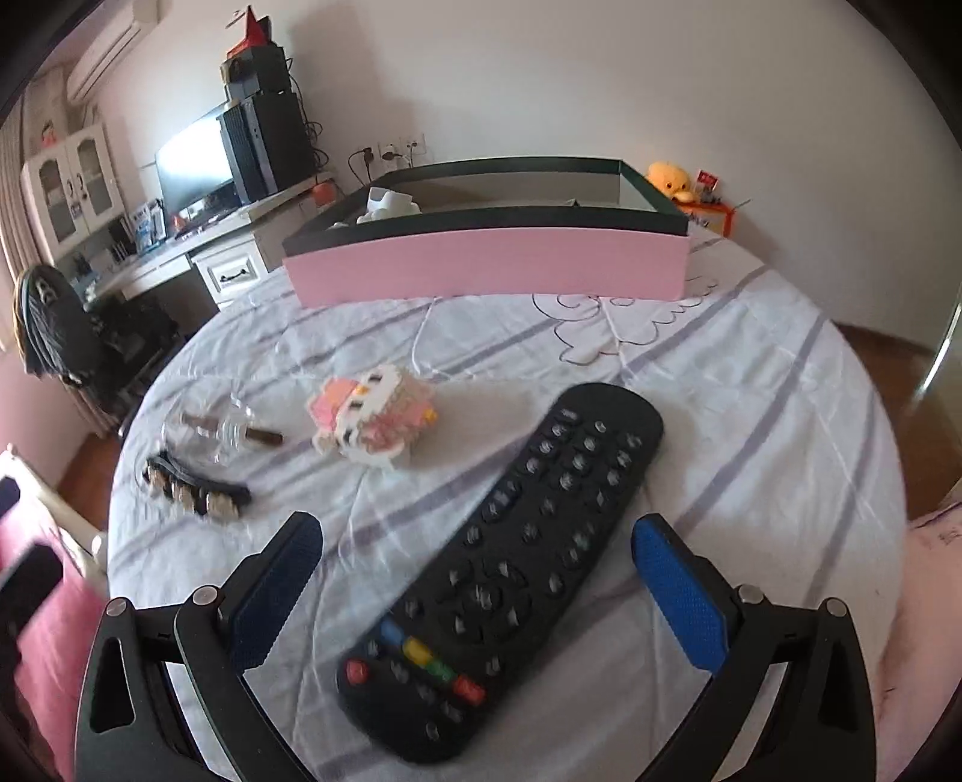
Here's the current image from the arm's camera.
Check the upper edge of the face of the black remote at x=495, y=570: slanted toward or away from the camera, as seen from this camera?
Away
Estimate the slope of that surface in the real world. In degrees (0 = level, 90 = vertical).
3 degrees
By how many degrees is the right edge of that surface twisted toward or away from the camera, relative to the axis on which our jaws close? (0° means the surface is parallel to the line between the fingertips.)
5 degrees toward
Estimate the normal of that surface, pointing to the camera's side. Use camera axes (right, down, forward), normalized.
x=-0.06, y=-0.71, z=-0.70
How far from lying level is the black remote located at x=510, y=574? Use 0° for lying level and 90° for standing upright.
0 degrees
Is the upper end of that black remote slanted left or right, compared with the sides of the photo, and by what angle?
37 degrees right
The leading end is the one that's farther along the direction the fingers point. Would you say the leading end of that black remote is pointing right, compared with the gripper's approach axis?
Yes
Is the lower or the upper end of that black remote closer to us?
Lower
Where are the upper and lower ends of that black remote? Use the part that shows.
x=628, y=389 and x=370, y=737
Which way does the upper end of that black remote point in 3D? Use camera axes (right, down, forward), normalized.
x=0.59, y=-0.59, z=0.55
